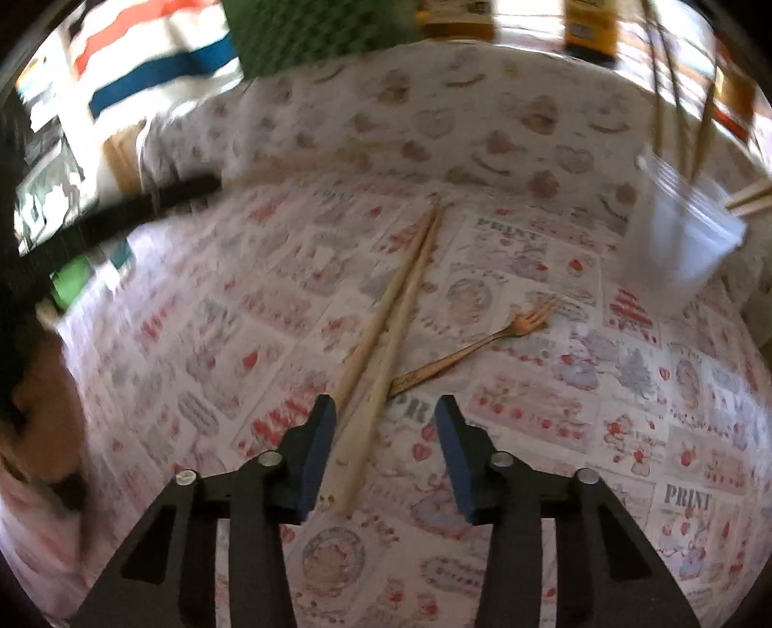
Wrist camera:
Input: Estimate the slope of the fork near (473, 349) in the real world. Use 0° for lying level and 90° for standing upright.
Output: 0°
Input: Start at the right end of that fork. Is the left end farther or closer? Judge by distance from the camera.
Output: Closer
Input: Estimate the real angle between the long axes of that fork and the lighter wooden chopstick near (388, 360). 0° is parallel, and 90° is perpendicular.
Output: 49°
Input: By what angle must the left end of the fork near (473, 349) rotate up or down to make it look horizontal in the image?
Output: Turn it up by 26°
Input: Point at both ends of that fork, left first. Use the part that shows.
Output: (385, 390) and (559, 304)
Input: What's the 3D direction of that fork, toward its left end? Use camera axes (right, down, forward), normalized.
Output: x=-0.91, y=0.38, z=-0.15
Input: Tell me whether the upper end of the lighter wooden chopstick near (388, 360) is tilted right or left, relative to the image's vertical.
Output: Right
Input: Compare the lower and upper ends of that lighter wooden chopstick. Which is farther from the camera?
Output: The upper end
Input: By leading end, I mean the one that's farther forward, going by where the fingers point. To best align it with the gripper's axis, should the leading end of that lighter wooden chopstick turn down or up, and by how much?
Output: Turn it down by 42°
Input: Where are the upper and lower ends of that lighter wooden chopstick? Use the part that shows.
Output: (442, 206) and (331, 511)
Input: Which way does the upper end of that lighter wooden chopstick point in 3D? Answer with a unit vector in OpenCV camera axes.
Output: x=0.31, y=-0.77, z=0.56
